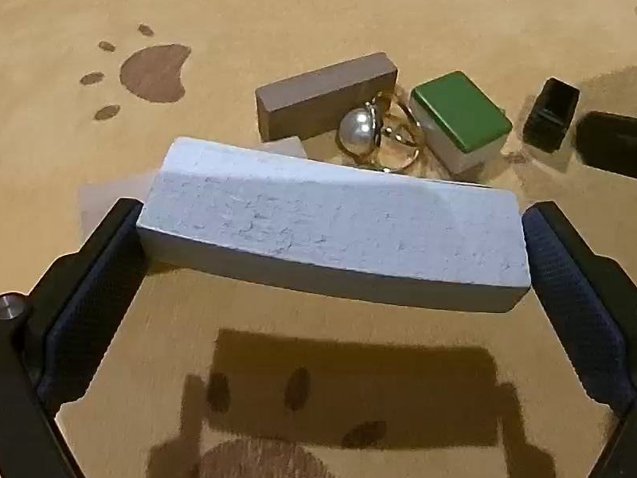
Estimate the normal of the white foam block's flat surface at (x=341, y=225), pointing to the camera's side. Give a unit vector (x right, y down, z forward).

[0.06, -0.47, -0.88]

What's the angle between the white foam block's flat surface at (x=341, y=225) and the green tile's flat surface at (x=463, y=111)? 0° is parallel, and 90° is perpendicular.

2°

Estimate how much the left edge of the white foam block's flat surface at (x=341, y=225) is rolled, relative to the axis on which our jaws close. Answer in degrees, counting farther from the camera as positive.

-4

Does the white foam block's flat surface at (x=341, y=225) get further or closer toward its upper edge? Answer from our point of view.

further

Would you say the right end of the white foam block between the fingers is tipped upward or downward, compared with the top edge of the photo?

downward

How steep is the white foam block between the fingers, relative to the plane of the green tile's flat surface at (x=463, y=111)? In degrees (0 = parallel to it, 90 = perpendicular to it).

0°

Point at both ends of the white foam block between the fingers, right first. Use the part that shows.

(x=533, y=251) and (x=144, y=194)

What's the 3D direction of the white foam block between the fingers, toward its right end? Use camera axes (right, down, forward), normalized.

[0.99, 0.15, -0.02]

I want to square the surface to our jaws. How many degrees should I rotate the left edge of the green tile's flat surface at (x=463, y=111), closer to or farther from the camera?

turn it 4° farther from the camera

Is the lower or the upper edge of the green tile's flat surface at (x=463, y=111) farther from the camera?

the upper edge

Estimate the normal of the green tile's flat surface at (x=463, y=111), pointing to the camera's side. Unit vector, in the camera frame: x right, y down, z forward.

[0.06, -0.44, -0.90]

